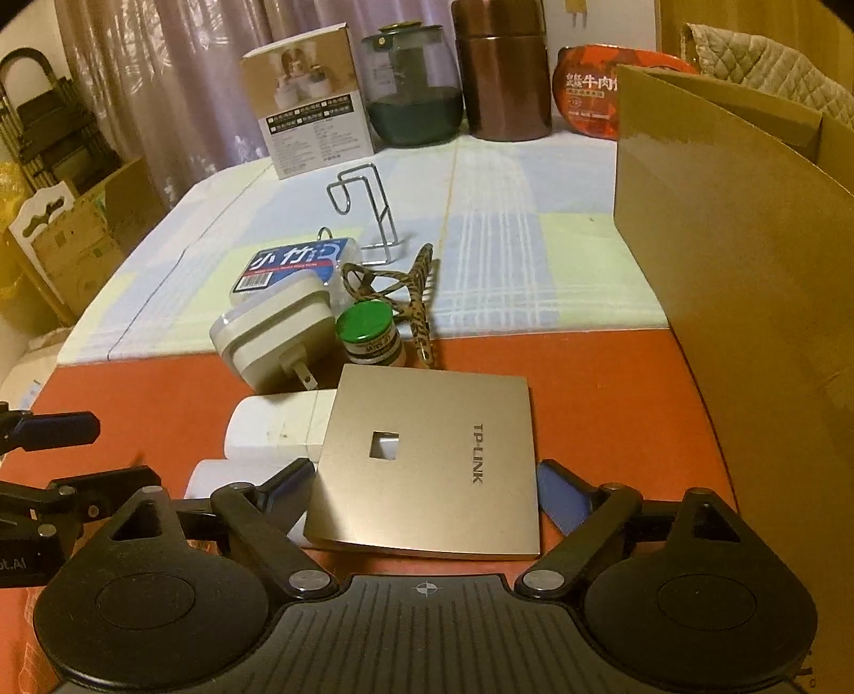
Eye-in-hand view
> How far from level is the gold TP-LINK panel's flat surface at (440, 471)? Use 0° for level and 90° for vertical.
8°.
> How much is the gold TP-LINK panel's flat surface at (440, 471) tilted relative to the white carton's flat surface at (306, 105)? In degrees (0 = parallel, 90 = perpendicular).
88°.
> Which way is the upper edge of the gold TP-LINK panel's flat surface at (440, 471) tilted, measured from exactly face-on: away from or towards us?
Away.
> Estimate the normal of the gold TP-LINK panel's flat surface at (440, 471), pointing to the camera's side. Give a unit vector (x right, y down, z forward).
(-0.01, -0.68, -0.74)
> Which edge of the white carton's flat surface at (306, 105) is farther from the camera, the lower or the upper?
Lower.
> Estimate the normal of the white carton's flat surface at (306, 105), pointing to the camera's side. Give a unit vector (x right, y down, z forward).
(0.12, 0.70, -0.70)
